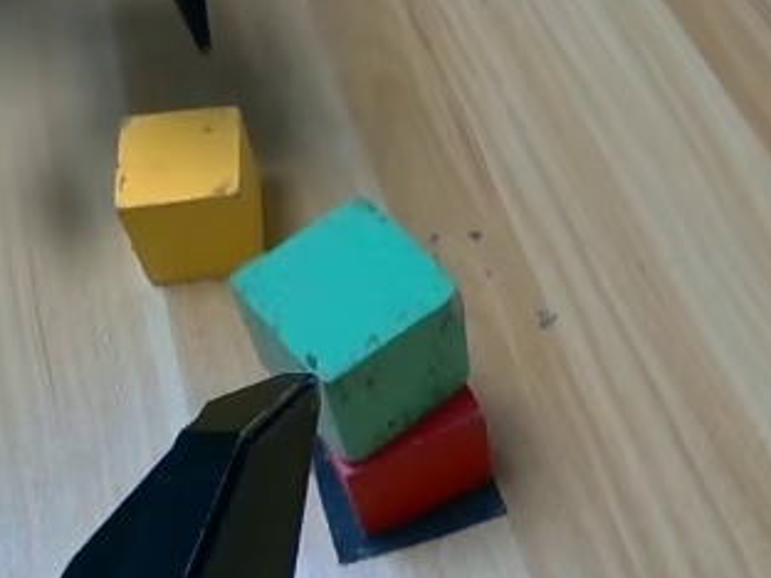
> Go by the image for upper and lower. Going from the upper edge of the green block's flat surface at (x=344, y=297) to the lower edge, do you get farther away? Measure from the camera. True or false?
False
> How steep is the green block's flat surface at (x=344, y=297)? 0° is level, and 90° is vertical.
1°
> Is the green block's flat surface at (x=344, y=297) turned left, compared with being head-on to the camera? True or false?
True
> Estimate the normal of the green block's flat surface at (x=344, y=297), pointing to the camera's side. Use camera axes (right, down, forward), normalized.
x=-0.15, y=-0.60, z=-0.79
